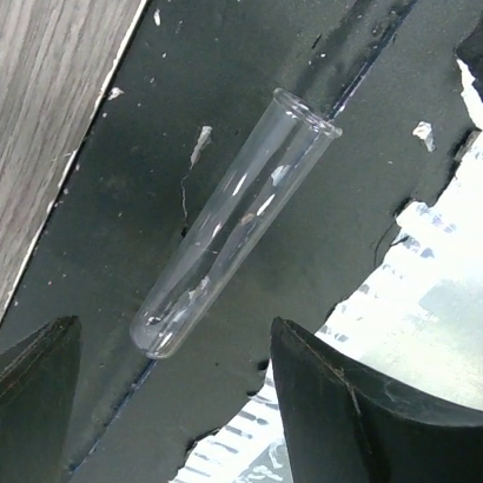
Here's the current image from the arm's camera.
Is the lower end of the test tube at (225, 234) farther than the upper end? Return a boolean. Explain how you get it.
Ends: lower (142, 352); upper (312, 107)
Axis, upper to lower (right, down, forward): (-0.54, 0.76, 0.35)
Result: true

